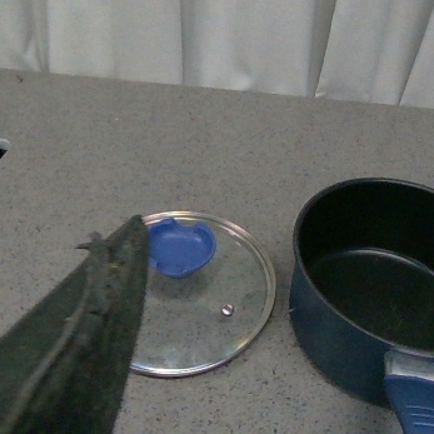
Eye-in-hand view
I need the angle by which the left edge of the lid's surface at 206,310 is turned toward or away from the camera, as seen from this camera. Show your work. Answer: Normal (right, down, forward): x=0.01, y=-0.75, z=-0.66
Result: 0°.
